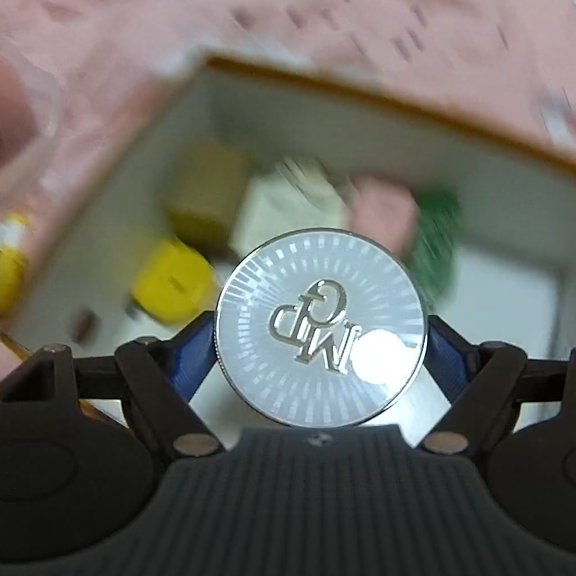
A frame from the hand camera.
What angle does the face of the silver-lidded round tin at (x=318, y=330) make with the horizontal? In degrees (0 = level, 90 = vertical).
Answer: 8°.
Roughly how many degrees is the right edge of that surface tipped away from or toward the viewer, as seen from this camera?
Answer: Toward by 2°.
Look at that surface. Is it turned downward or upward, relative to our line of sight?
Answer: Up.
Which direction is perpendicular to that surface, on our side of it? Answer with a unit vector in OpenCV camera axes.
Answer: x=-0.09, y=-0.28, z=-0.95
